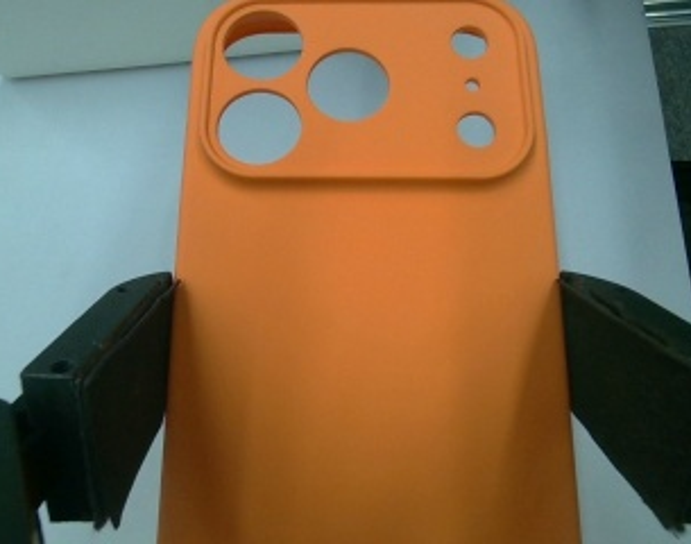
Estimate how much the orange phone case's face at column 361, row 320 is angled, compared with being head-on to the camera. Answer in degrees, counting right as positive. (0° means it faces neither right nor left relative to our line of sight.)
4

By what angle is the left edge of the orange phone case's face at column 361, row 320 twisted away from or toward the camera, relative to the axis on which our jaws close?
Away by 2 deg

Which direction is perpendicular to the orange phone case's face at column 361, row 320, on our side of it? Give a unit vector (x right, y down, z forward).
[0.04, -0.20, -0.98]

